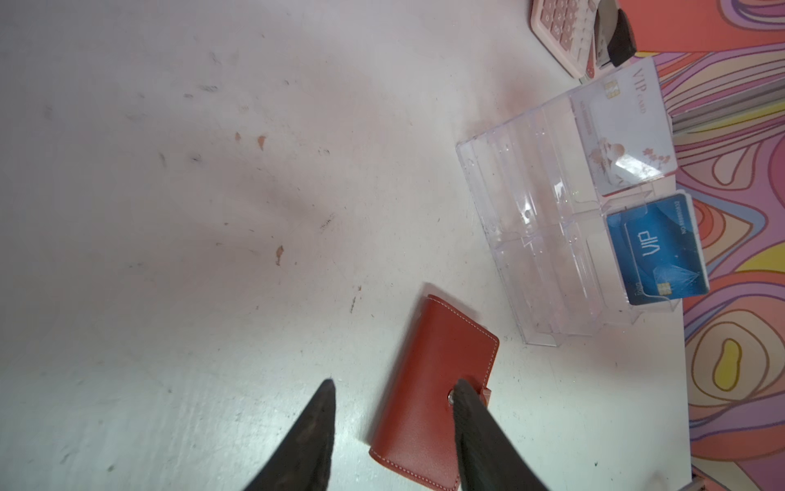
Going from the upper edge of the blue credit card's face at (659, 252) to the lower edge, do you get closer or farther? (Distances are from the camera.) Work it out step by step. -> Normal (right, down, forward): x=-0.39, y=0.30, z=-0.87
Result: farther
